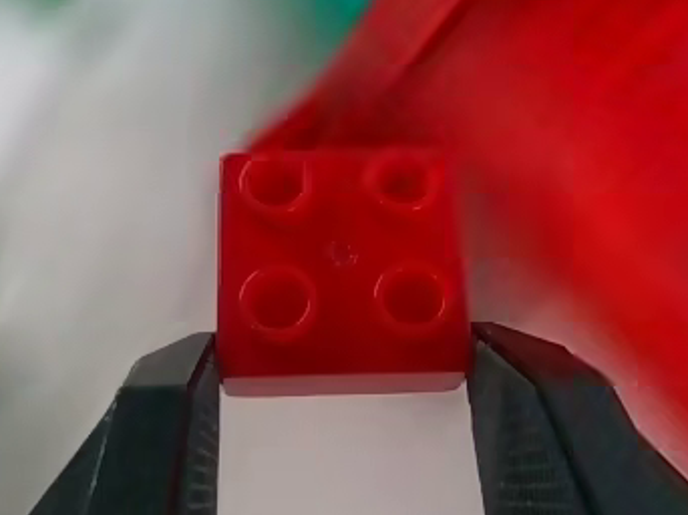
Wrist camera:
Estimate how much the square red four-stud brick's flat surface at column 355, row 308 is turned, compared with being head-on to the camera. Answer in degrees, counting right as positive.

1

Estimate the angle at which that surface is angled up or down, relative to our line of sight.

up by 18 deg

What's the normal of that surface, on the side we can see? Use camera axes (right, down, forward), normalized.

[0.01, -0.36, -0.93]

